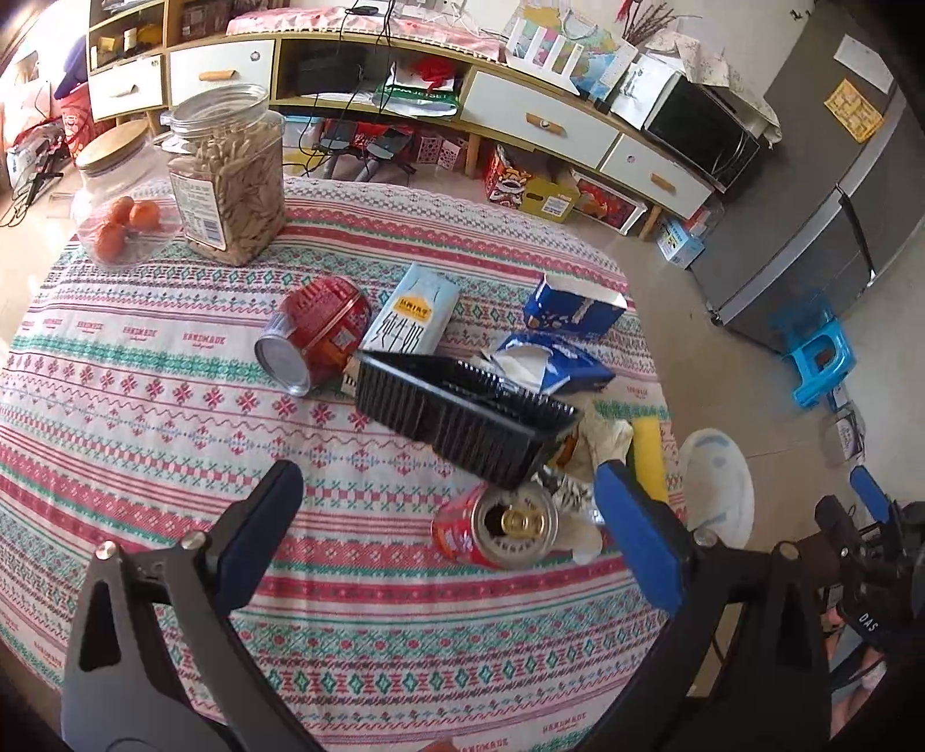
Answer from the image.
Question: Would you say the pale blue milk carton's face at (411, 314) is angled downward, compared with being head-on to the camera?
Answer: no

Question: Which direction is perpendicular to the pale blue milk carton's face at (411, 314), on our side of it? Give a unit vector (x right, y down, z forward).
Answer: (0.32, -0.45, -0.84)

